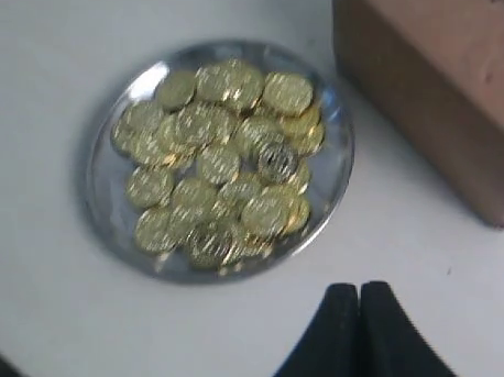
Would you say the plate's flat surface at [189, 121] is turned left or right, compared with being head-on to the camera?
Left
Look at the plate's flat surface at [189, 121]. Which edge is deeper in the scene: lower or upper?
Upper
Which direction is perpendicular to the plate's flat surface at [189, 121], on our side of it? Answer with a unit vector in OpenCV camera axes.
(-0.19, -0.36, -0.91)
